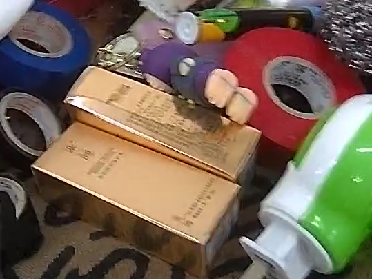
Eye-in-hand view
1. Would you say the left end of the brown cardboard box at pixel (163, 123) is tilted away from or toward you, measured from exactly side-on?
away from me
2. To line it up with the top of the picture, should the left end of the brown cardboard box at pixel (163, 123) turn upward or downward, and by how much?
turn it 23 degrees downward
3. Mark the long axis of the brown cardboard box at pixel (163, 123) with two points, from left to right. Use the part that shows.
(71, 84) and (255, 163)
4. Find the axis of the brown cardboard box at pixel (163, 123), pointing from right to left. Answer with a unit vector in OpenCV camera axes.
x=-0.87, y=-0.38, z=0.31
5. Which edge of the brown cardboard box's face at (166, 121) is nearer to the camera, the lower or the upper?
the lower edge
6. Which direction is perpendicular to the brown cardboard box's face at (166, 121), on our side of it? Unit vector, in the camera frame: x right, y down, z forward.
x=-0.04, y=-0.56, z=-0.83
